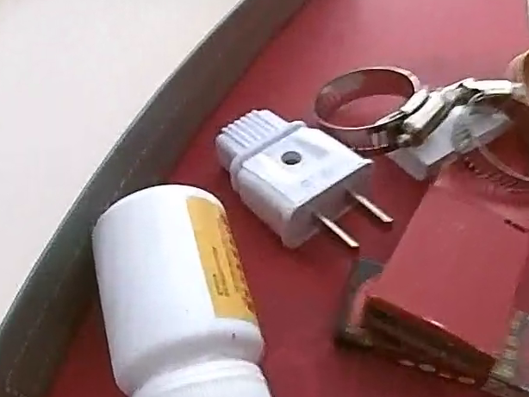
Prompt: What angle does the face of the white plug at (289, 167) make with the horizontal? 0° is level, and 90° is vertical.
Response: 6°

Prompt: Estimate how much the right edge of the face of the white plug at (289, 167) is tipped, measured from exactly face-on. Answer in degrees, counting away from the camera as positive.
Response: -5

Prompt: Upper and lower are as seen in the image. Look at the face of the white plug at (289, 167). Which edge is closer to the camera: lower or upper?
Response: The lower edge

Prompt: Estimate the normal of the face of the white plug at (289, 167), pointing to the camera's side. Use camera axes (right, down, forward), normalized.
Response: [-0.11, -0.65, -0.75]

